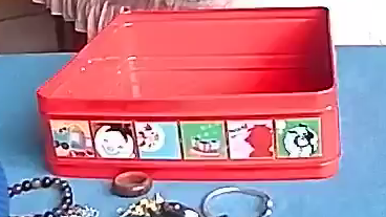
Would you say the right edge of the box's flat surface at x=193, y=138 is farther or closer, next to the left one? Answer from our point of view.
Closer.
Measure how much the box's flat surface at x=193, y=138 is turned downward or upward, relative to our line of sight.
Down by 25°.
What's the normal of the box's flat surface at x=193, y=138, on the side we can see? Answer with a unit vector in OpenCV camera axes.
(-0.18, 0.37, -0.91)
